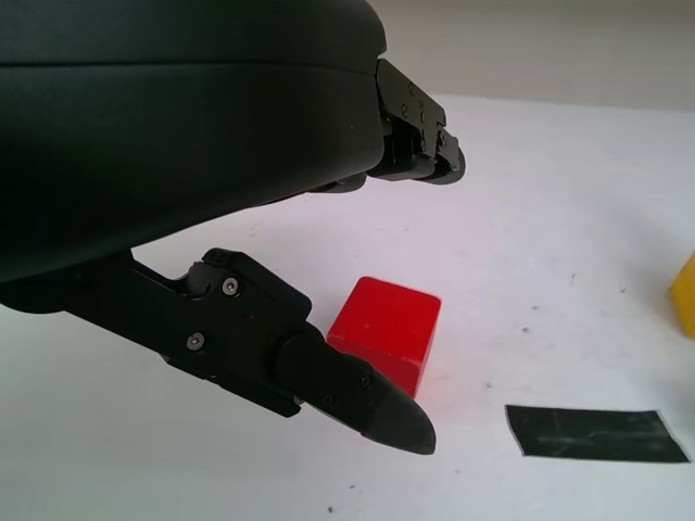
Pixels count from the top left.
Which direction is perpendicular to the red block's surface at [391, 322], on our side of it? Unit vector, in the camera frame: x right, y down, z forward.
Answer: [0.02, -0.74, -0.67]
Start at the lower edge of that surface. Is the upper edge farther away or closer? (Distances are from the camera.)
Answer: Farther away
